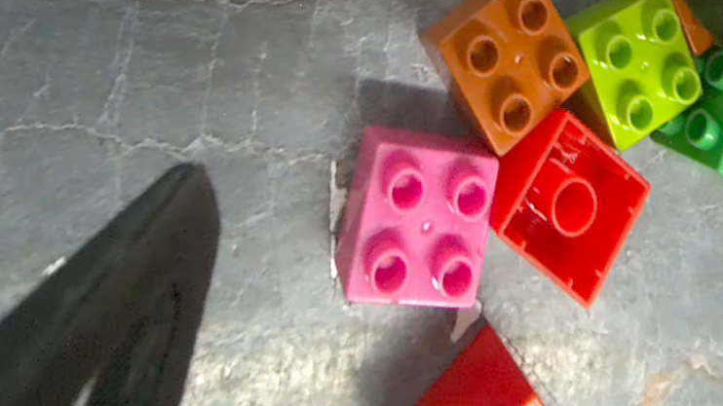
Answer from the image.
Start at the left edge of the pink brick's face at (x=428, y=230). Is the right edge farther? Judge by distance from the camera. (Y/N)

Y

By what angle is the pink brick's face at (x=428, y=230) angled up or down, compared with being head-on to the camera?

16 deg down.

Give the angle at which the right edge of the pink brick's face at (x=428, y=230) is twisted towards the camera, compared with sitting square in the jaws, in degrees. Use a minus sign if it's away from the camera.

-23

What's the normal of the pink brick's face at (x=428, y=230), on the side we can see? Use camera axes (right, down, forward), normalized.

x=0.19, y=0.25, z=-0.95

